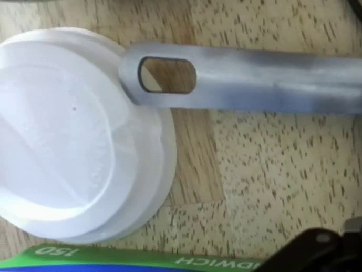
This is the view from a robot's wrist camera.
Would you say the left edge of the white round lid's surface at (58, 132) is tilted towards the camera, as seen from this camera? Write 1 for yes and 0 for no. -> 0
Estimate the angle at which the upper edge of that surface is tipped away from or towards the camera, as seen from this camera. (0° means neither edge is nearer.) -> towards by 8 deg
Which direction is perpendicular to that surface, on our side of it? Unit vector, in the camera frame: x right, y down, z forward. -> [-0.39, 0.11, -0.91]
